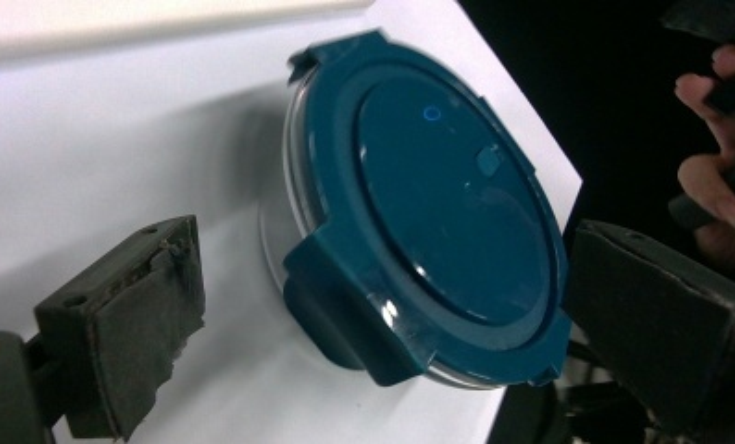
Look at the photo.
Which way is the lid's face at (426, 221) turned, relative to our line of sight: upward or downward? up
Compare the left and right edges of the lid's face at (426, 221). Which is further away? right
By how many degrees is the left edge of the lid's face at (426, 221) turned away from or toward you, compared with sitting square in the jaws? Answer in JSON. {"direction": "toward", "degrees": 34}
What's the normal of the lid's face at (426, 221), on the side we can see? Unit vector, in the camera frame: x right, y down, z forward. [0.60, -0.39, -0.70]
